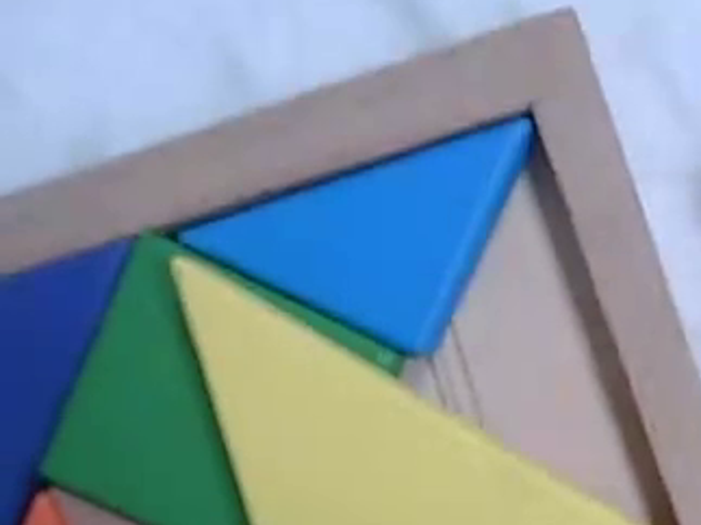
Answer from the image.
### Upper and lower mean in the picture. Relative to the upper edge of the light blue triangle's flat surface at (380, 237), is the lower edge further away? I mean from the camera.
no

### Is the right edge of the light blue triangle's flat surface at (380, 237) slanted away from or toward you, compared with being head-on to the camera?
toward me

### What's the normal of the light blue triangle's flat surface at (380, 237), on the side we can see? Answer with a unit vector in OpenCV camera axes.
(-0.27, -0.14, -0.95)

